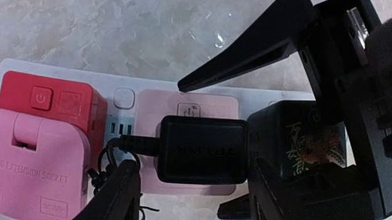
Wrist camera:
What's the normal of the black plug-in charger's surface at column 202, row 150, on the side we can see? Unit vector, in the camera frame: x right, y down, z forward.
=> x=0.17, y=-0.16, z=-0.97
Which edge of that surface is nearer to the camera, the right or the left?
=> Left
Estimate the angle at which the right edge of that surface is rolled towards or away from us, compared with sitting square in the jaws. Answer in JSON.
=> {"direction": "away", "degrees": 10}
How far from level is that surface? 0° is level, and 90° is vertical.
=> 2°
